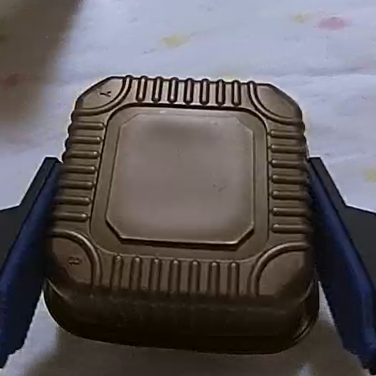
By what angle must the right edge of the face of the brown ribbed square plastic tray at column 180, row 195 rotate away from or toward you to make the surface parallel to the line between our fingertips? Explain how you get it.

Normal (right, down, forward): (-0.03, -0.46, -0.89)
Line between the fingertips: (1.00, 0.00, 0.02)
Result: Turn it away from me by 3 degrees.

